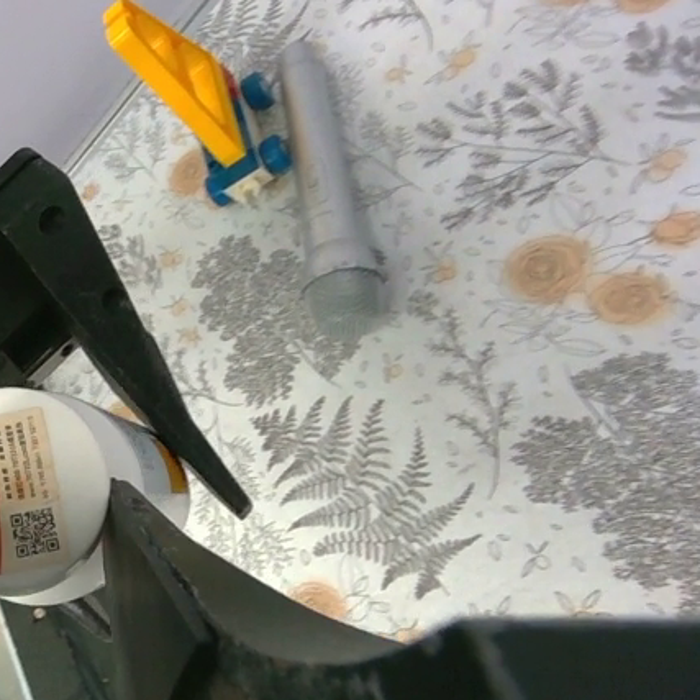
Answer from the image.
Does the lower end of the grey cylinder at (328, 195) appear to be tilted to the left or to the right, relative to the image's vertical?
Right
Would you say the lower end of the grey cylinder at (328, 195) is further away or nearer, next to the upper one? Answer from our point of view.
Nearer
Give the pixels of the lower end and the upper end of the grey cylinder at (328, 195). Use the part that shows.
(358, 339) and (296, 42)
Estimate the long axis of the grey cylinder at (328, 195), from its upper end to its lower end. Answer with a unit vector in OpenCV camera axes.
(0.17, 0.87, -0.45)
